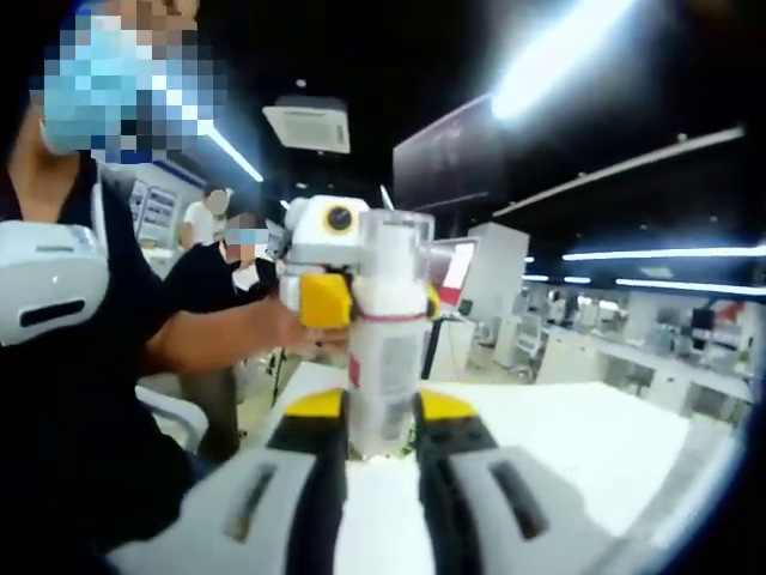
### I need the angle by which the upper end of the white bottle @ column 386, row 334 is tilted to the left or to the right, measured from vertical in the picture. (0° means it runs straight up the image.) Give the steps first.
Ends: upper column 395, row 210; lower column 376, row 457
Result: 4° to the right.

